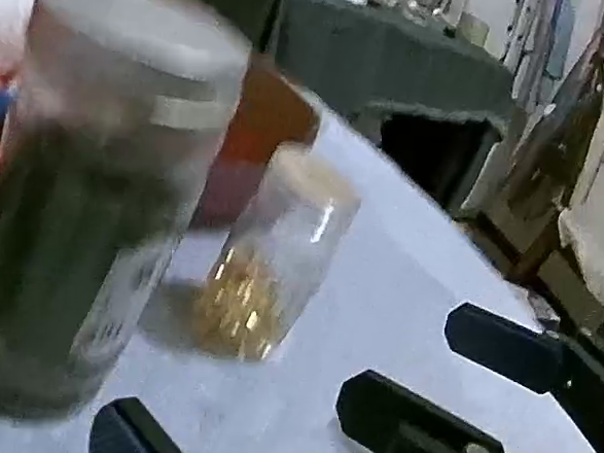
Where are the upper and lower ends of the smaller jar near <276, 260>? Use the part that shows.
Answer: <323, 158> and <222, 359>
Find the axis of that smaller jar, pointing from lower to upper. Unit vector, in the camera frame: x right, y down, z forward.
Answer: [0.44, -0.81, -0.39]
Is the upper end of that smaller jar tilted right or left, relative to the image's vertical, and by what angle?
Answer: Right by 27°.
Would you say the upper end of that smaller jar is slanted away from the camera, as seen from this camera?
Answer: Nope.
